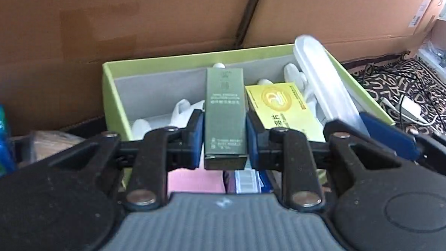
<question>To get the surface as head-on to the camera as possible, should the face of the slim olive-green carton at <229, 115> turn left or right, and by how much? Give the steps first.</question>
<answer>Normal (right, down, forward): (0.00, -0.60, -0.80)
Result: turn it left by 1 degree</answer>
